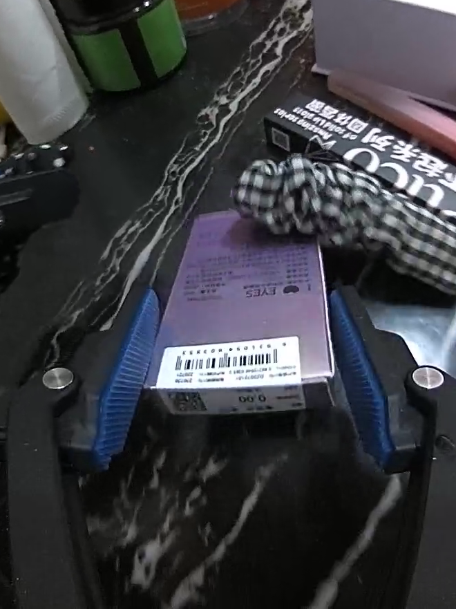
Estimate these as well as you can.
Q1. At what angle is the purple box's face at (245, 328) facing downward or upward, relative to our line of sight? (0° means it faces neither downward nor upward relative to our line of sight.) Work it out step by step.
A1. Normal (right, down, forward): (-0.25, -0.72, -0.65)
Result: Up by 44 degrees.

